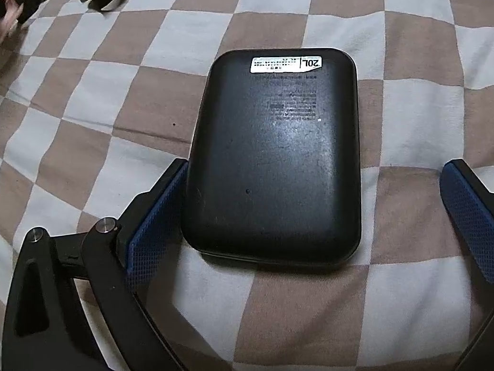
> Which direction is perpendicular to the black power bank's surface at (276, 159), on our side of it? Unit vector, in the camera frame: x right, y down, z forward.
(-0.25, -0.21, -0.94)
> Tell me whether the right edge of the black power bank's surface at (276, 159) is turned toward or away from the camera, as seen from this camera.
Toward.
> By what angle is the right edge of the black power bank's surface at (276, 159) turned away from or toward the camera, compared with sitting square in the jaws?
2 degrees toward.
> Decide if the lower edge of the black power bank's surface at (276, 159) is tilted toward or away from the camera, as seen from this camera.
Toward.
